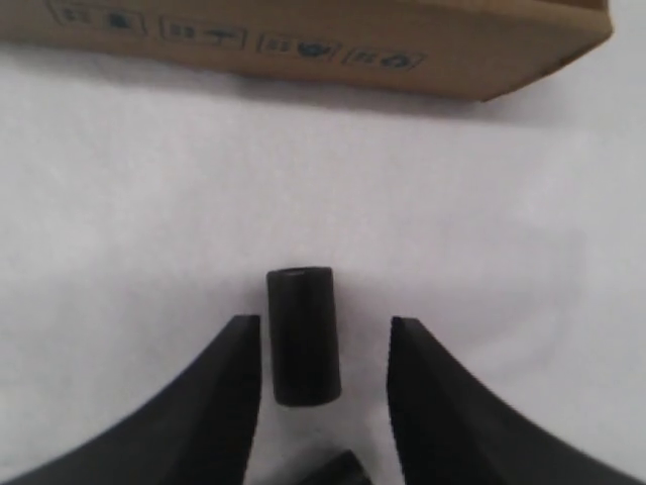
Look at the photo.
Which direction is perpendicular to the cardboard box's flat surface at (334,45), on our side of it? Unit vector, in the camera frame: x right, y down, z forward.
(-0.06, 1.00, -0.04)
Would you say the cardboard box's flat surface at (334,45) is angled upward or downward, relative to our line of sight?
Downward
